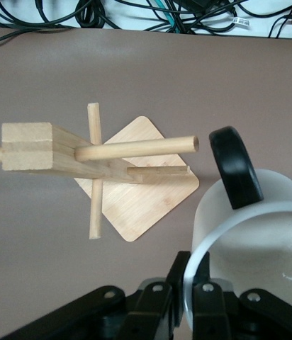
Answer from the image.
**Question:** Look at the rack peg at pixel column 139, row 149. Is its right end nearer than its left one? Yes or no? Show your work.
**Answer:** Ends: right column 198, row 143; left column 74, row 155
Axis, left to right (right, down, forward): x=0.88, y=-0.06, z=-0.48
Result: Yes.

